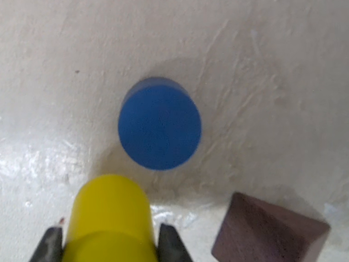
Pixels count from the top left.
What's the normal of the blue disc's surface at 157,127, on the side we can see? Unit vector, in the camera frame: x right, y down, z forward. [0.08, 0.32, -0.95]
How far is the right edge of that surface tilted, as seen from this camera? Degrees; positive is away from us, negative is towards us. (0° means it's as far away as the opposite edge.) 2
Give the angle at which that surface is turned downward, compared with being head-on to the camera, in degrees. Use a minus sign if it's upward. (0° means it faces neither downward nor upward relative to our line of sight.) 18
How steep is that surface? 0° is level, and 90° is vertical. 1 degree
